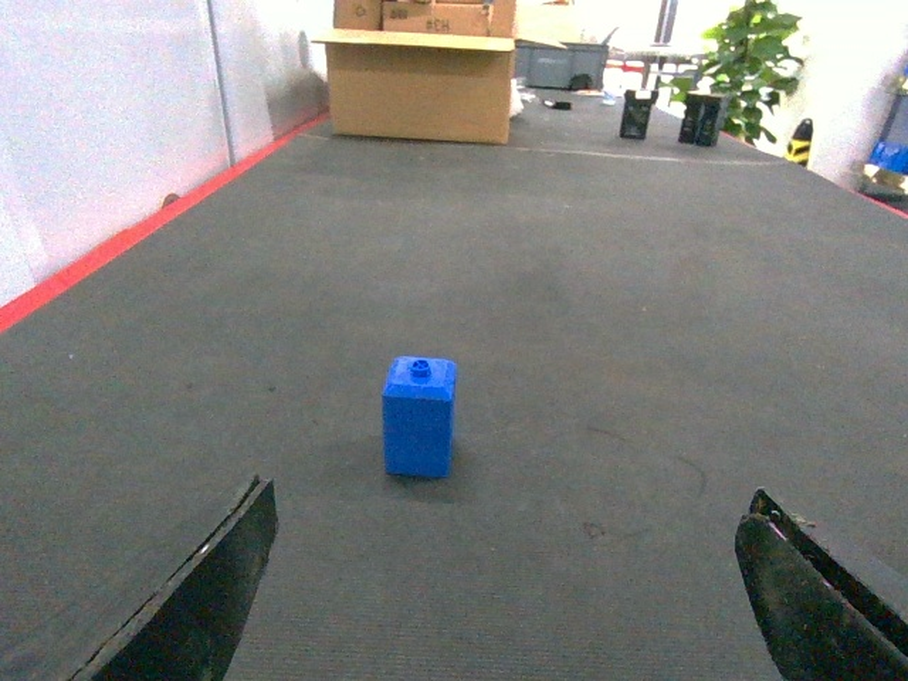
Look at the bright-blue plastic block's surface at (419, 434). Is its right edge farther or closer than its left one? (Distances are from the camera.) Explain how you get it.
Normal (right, down, forward): x=-0.09, y=0.49, z=-0.87
Result: Closer.
